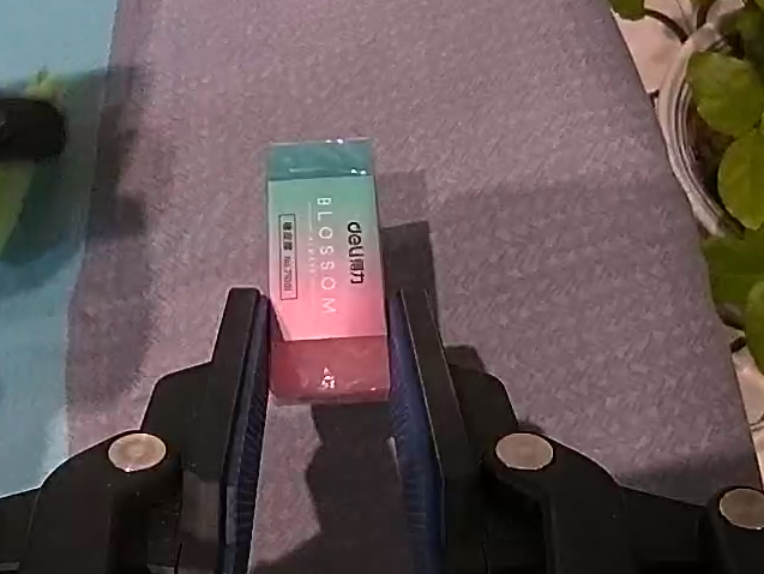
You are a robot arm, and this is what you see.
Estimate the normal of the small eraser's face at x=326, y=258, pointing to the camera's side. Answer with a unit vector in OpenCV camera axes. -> x=0.00, y=-0.29, z=-0.96
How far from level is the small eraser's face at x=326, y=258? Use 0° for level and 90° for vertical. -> 14°
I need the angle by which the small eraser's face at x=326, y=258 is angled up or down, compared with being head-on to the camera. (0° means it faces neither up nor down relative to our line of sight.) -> 19° up
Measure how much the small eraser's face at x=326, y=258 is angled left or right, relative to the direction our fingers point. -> 6° left
